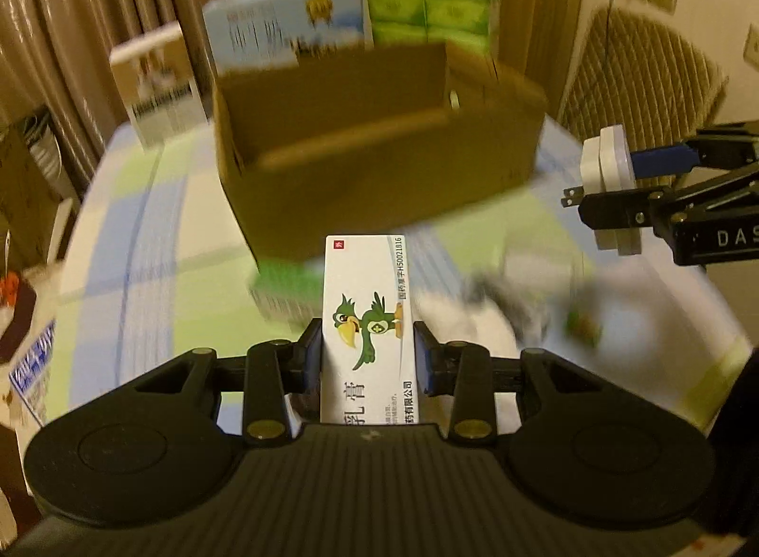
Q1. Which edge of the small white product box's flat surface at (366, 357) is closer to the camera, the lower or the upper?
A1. lower

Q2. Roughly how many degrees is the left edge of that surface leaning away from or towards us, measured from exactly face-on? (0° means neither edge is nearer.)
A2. 2° away

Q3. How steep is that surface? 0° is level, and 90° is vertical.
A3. 8°

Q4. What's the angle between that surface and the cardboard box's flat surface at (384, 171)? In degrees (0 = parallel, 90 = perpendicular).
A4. 83°

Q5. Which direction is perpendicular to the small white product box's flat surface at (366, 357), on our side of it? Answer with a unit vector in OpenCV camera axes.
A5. [0.00, -0.45, -0.89]

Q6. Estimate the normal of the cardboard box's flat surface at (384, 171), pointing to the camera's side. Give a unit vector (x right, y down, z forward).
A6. [0.40, 0.75, -0.52]

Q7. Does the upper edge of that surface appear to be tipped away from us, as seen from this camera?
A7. no

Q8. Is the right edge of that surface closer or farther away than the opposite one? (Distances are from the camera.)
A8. farther away

